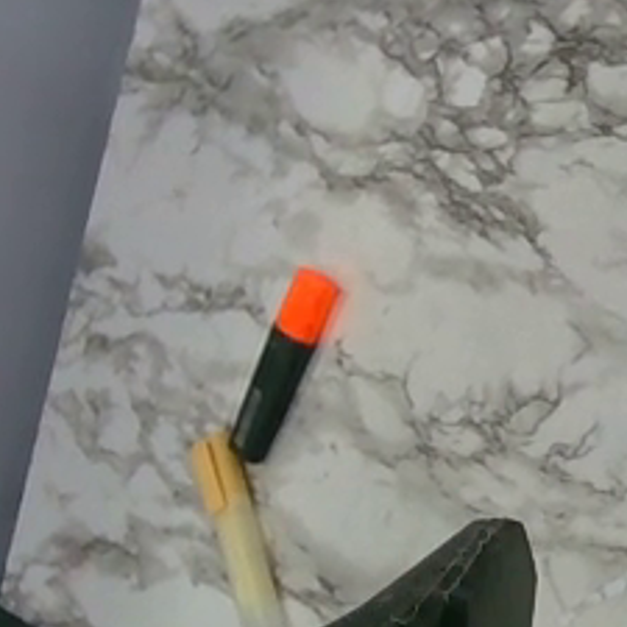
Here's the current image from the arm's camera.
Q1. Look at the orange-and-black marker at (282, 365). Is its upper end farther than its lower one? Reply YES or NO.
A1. NO

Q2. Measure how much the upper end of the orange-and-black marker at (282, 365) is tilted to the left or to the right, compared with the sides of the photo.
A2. 23° to the right

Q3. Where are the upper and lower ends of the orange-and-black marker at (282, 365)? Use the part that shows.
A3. (323, 273) and (242, 459)

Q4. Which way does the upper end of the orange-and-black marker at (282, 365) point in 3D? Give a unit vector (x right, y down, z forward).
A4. x=0.38, y=-0.89, z=-0.26

